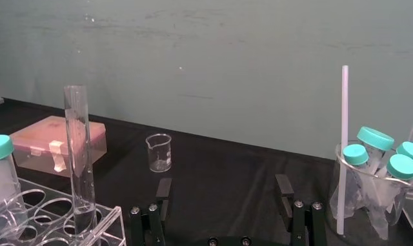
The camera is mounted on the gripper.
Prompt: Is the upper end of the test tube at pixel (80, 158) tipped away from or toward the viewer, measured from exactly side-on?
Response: toward the viewer

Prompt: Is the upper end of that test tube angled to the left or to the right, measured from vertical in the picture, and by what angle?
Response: to the left by 4°

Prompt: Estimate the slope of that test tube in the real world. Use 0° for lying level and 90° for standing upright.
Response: 76°

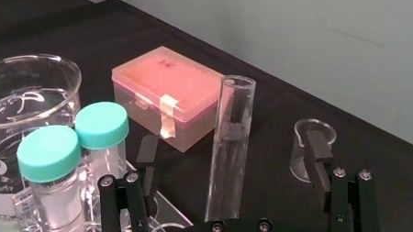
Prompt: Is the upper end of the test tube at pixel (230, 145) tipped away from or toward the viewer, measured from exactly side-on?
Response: toward the viewer

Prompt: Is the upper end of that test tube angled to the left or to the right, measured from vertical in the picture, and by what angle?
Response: to the right by 6°

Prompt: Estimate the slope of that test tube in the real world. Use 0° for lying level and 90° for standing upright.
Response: 81°

